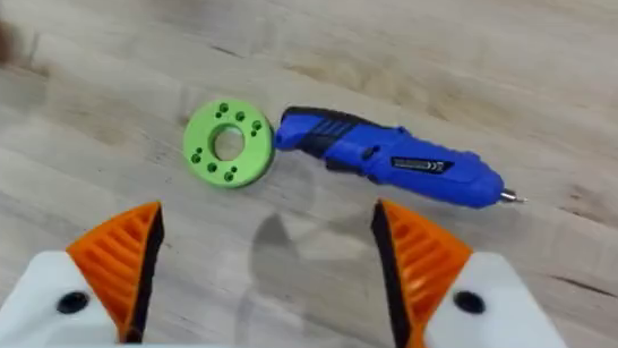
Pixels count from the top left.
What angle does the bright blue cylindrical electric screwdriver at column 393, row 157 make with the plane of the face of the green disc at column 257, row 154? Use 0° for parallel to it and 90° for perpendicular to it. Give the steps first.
Ends: right column 524, row 202; left column 280, row 119
Axis, left to right (right, down, forward): x=0.93, y=0.34, z=-0.13
Other normal: x=-0.04, y=-0.12, z=-0.99
Result: 3°.
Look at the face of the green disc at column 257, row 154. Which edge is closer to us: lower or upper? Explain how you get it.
Normal (right, down, forward): x=-0.04, y=-0.12, z=-0.99
Result: The lower edge.
